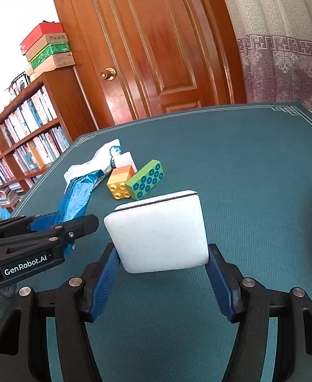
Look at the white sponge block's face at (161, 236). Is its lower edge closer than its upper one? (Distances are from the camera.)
No.

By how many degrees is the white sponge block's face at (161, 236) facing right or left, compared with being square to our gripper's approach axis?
Left by 7°.

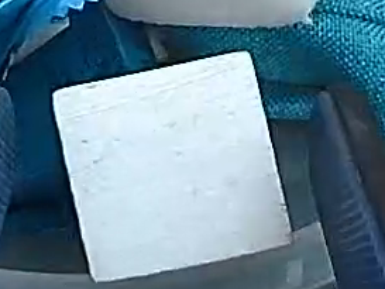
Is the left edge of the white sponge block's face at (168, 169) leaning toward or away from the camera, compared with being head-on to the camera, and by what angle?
Away by 2°.

